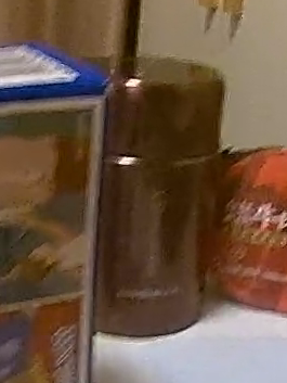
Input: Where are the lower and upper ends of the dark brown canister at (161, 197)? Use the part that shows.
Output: (152, 338) and (171, 57)
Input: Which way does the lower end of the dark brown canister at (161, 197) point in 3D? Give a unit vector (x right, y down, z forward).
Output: x=-0.05, y=0.97, z=0.23
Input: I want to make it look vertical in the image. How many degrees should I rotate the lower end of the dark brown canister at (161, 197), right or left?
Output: turn it right by 4 degrees
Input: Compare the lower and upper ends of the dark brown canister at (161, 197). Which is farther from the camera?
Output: the lower end
